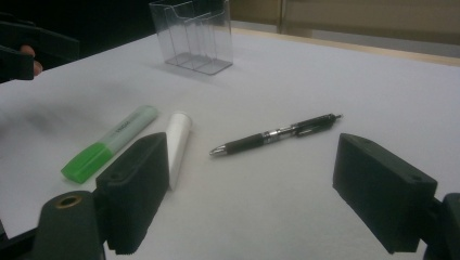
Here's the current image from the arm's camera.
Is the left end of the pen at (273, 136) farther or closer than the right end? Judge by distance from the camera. closer
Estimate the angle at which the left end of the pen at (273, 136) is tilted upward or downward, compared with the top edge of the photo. 15 degrees down
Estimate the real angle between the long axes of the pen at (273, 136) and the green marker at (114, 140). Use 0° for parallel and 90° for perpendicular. 49 degrees
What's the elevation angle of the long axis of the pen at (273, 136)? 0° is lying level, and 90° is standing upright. 0 degrees
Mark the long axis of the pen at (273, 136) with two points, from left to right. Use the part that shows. (209, 153) and (342, 117)
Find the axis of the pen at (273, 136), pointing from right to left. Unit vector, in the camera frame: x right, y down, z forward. x=-0.95, y=0.24, z=-0.21
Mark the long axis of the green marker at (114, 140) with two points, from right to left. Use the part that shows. (153, 106) and (69, 179)
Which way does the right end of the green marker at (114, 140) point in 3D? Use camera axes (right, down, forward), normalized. x=0.38, y=-0.60, z=0.70
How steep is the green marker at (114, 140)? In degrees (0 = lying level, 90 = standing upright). 1 degree
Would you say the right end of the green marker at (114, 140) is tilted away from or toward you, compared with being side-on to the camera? away
